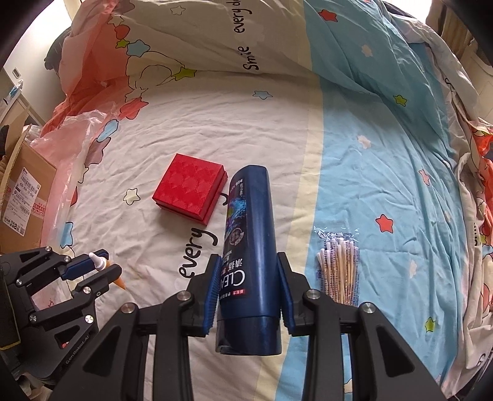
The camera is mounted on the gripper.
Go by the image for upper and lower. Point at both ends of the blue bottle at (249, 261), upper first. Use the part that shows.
(248, 165) and (251, 355)
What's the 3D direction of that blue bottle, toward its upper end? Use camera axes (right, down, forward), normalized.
[-0.01, -0.73, 0.69]
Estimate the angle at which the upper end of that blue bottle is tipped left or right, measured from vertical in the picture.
1° left
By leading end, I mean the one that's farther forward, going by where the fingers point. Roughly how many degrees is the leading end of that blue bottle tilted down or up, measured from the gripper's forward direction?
35° up
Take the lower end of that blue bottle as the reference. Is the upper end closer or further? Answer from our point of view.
Further
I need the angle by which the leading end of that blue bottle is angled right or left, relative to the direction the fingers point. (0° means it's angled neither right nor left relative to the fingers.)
1° left
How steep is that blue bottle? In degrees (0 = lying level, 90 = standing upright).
21°
